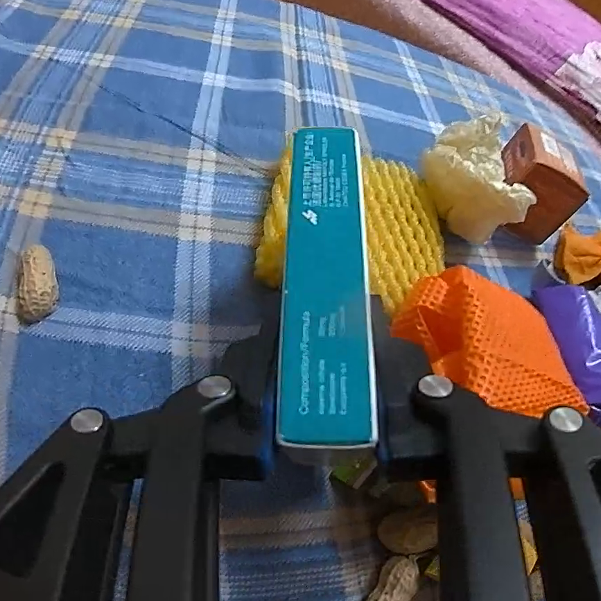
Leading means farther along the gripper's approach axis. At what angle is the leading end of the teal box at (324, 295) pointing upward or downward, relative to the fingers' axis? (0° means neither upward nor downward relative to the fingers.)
34 degrees up
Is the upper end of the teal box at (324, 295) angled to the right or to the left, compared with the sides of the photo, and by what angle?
1 degree left
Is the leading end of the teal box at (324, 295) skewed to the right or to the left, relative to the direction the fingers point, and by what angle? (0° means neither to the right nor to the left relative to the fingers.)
1 degree left
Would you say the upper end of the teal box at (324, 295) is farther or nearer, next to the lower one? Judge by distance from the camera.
Farther
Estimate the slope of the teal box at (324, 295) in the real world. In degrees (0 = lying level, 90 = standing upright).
2 degrees
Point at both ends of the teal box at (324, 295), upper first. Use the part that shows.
(322, 127) and (327, 462)
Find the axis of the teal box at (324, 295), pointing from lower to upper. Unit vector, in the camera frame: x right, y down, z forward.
(0.02, -0.89, 0.45)
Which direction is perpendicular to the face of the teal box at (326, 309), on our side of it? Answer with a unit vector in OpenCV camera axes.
(-0.08, -0.45, -0.89)
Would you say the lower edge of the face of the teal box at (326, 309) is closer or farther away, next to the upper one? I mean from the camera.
Closer
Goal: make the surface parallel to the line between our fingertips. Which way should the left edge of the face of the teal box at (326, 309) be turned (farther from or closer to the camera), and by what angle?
Turn it 2 degrees closer to the camera
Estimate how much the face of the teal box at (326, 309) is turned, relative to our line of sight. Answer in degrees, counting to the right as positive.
-2
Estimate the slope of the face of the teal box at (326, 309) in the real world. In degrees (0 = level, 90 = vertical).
23 degrees
